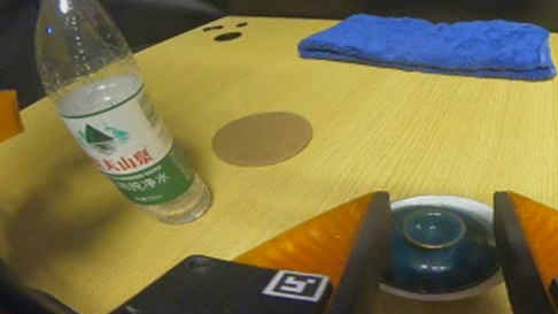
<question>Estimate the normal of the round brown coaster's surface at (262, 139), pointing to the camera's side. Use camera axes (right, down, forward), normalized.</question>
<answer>[-0.24, -0.74, -0.63]</answer>
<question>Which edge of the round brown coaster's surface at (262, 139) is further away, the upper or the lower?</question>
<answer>the upper edge</answer>
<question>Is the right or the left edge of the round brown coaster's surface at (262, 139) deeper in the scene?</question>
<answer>the left edge</answer>
